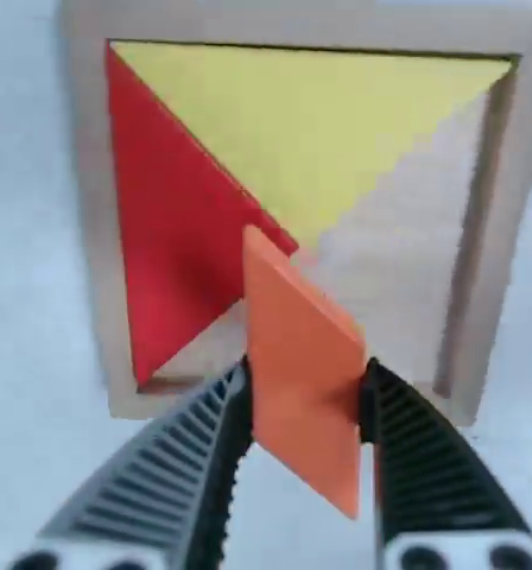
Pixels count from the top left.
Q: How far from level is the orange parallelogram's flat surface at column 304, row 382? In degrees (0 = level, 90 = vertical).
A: 4 degrees.
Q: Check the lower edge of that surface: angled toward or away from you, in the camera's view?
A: Away.
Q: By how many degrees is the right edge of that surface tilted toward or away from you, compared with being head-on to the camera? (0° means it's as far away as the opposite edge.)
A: Toward by 2 degrees.
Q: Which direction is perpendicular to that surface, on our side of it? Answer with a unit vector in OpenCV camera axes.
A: x=-0.09, y=0.41, z=-0.91
